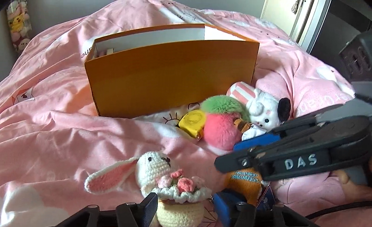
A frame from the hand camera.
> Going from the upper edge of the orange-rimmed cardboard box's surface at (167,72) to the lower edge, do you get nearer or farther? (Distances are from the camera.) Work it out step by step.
Normal (right, down, forward): x=0.38, y=0.55, z=-0.74
Result: farther
